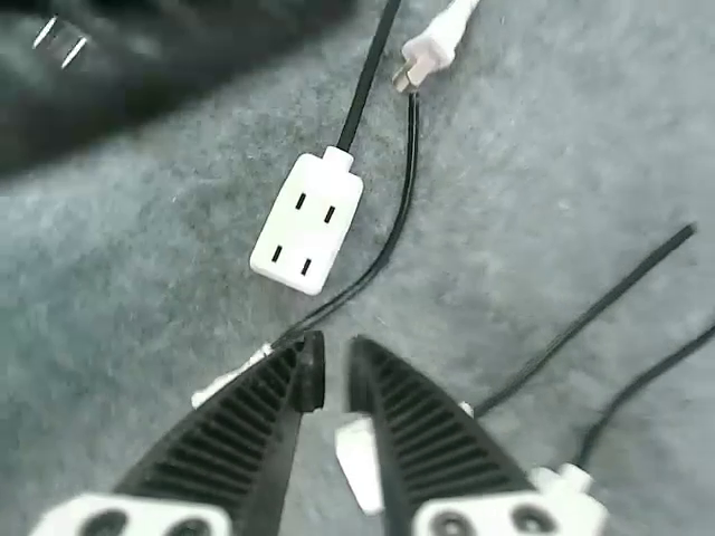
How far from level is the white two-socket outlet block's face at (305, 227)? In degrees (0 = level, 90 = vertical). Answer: 2°
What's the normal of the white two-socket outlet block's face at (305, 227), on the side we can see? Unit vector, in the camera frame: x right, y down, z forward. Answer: [0.03, 0.01, -1.00]
